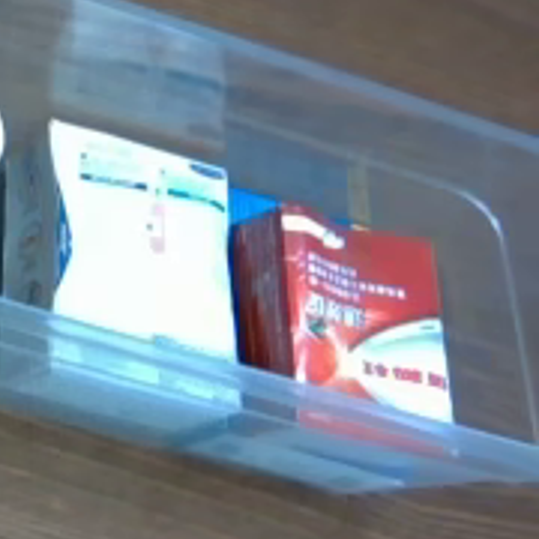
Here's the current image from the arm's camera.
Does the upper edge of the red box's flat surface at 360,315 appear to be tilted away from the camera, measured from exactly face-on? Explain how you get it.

Normal (right, down, forward): (0.71, -0.35, -0.62)
Result: Yes.

